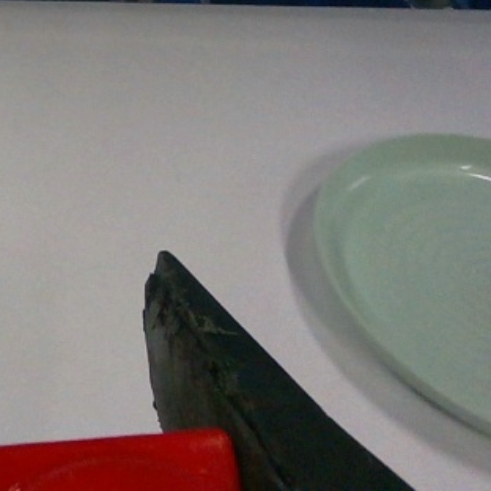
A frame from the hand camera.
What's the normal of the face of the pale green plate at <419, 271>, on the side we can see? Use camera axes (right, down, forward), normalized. (0.19, -0.64, -0.74)
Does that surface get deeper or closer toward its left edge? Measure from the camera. closer
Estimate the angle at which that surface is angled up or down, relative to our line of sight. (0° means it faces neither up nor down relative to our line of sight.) 42 degrees up
